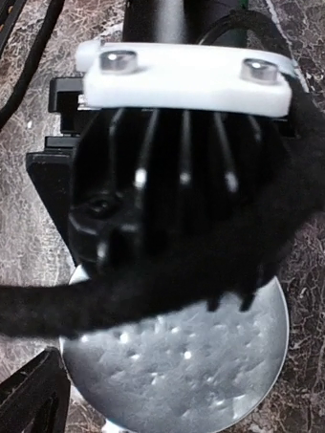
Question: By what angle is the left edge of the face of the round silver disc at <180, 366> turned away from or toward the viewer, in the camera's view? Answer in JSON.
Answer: {"direction": "toward", "degrees": 3}

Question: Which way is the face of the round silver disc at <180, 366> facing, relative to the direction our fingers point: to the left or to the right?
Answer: right

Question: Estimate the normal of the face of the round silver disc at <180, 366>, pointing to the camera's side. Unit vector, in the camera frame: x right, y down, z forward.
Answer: (0.00, -0.20, -0.98)

